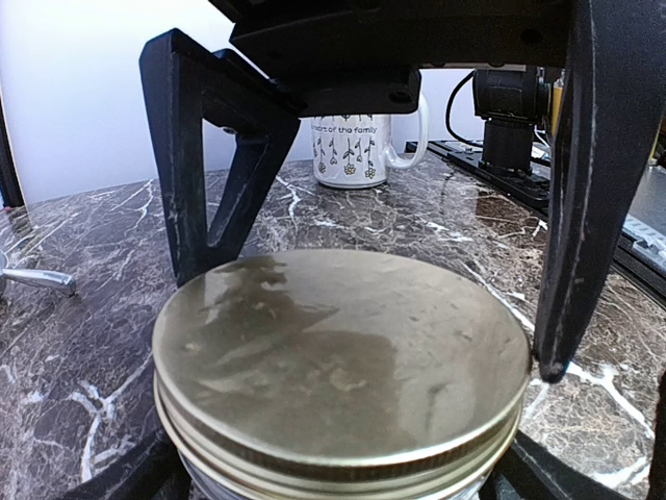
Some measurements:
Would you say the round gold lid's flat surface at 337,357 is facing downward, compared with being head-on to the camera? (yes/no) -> no
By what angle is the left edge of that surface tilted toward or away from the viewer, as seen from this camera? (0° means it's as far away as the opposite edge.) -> toward by 4 degrees
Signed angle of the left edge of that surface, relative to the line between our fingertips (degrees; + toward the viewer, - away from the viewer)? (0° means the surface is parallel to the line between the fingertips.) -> 3
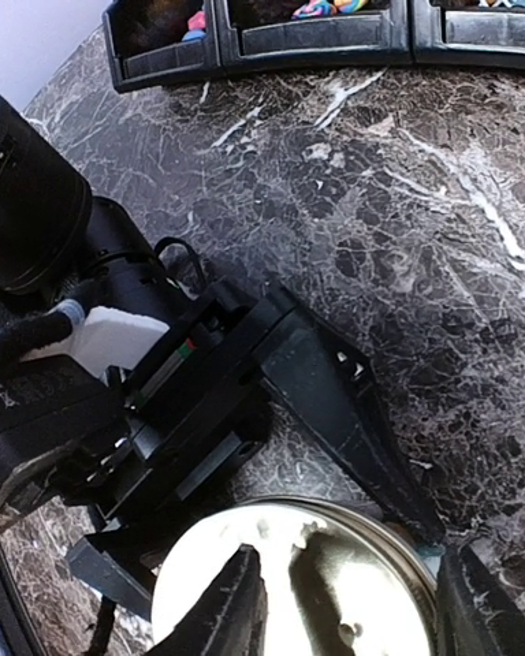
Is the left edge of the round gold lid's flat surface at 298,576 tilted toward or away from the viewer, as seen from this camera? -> away
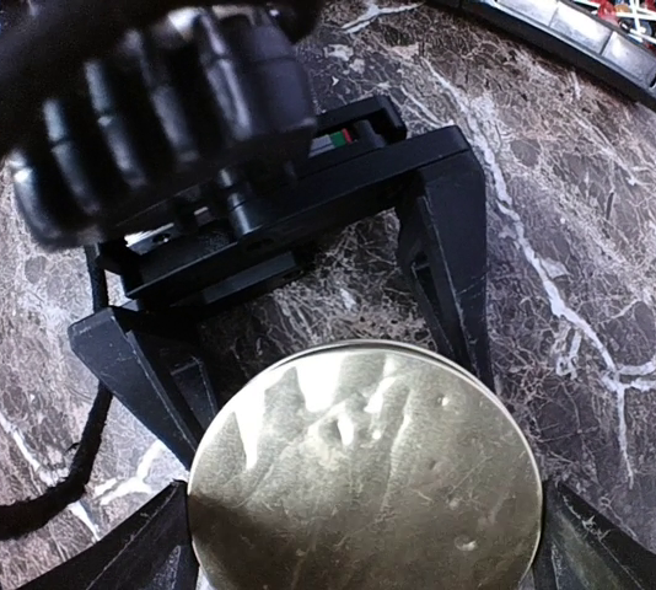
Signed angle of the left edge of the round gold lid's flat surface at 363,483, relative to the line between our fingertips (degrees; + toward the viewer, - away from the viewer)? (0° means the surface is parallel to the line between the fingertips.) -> -2
